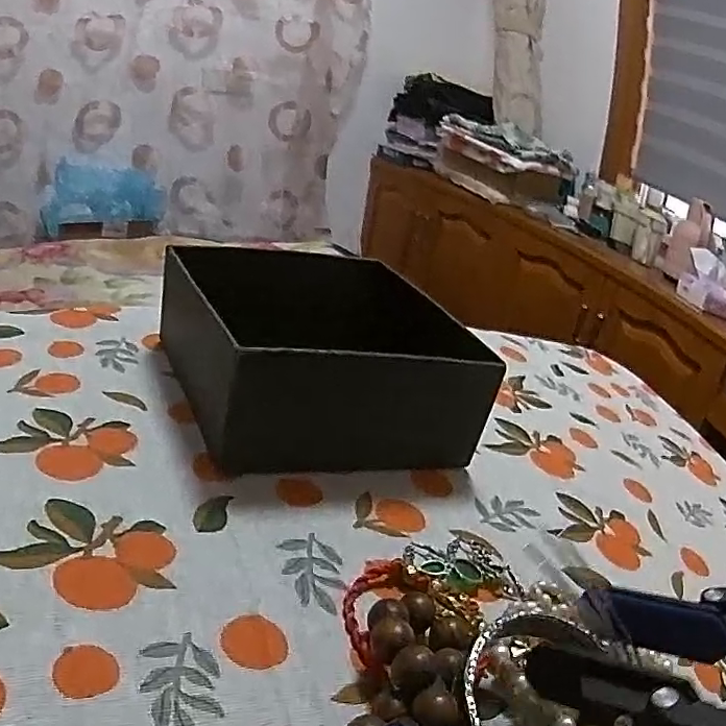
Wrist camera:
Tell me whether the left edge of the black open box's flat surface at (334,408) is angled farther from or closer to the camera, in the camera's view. closer to the camera
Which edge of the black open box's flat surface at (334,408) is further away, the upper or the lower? the lower edge
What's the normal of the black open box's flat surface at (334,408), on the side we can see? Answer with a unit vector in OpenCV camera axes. (0.42, 0.48, -0.77)
